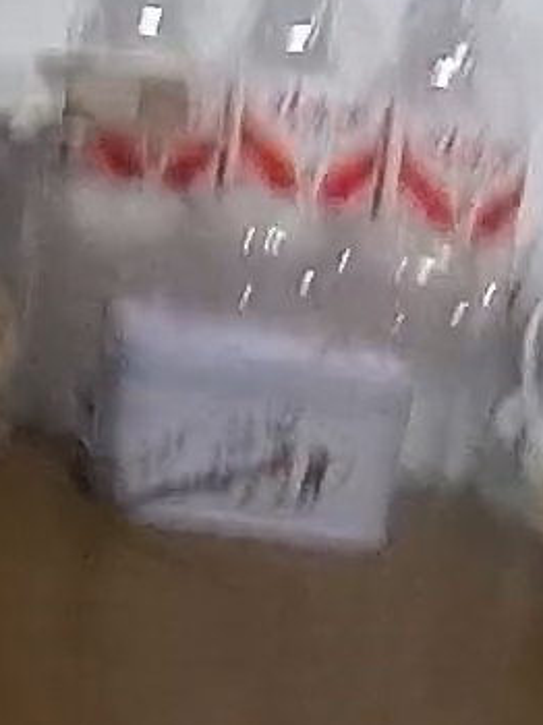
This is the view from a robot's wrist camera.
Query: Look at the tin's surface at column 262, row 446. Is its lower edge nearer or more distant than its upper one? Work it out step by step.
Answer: Normal (right, down, forward): [0.25, 0.13, -0.96]
Result: more distant
